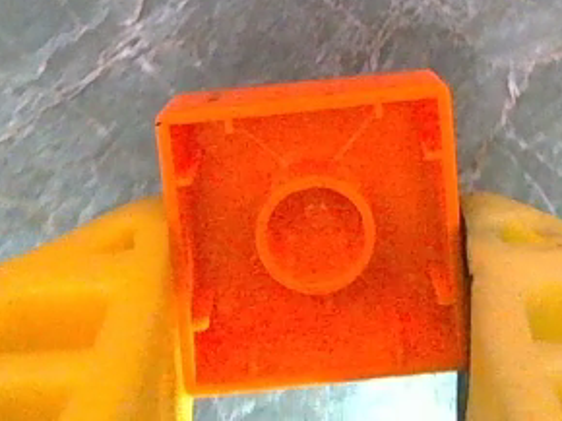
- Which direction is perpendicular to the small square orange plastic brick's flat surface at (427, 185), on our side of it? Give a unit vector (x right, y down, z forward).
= x=-0.11, y=0.27, z=-0.96
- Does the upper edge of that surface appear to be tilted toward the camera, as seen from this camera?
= yes
